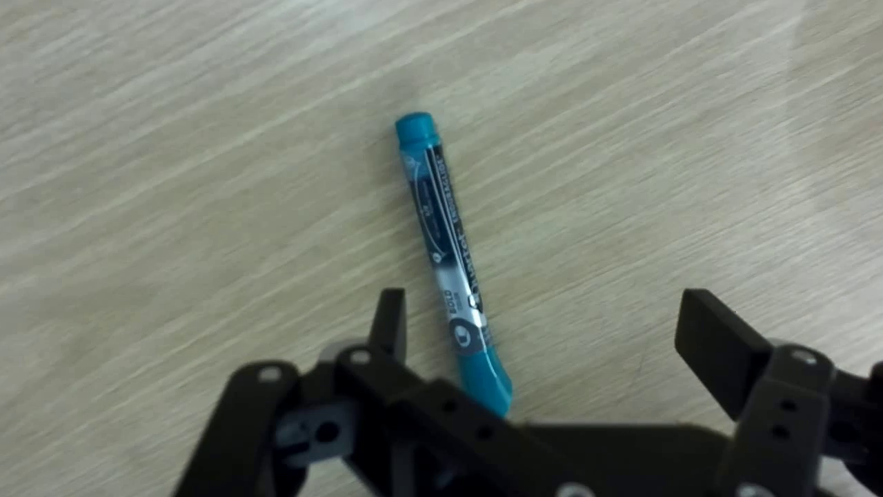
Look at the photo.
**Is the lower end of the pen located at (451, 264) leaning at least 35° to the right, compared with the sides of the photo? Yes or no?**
no

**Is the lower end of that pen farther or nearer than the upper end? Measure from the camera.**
farther

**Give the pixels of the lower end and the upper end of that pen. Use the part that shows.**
(492, 418) and (412, 113)

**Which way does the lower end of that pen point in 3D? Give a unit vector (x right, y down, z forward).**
(0.25, 0.93, 0.27)

